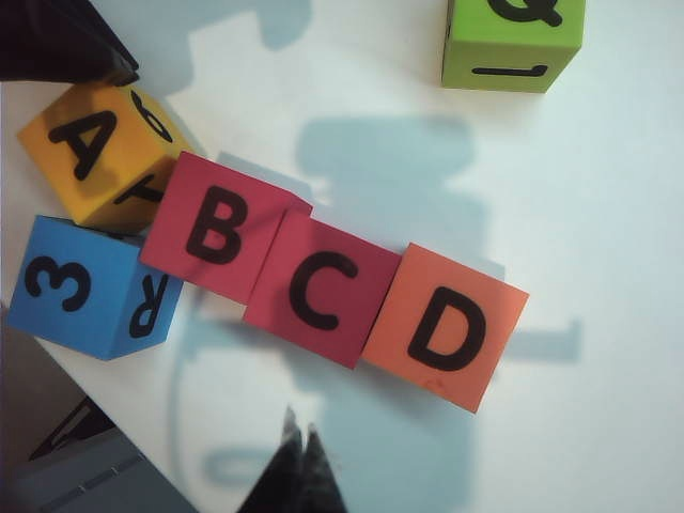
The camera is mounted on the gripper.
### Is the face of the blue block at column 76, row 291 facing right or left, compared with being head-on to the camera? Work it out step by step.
Normal (right, down, forward): x=-0.13, y=-0.04, z=-0.99
Result: left

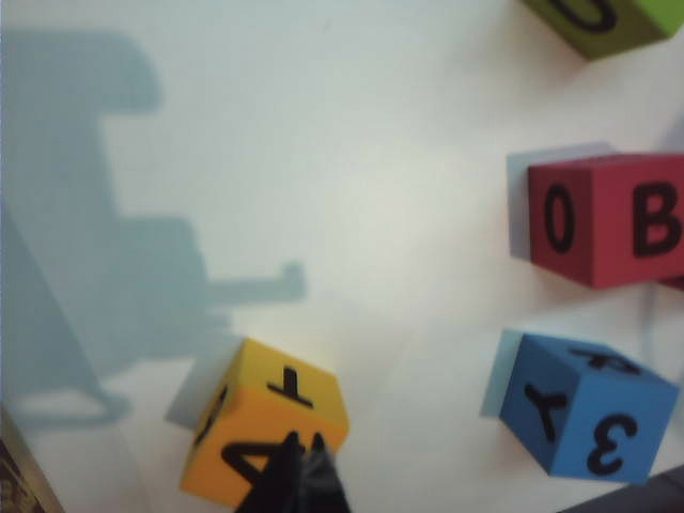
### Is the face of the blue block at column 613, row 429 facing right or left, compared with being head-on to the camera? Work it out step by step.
Normal (right, down, forward): x=0.12, y=0.19, z=-0.97
Result: right

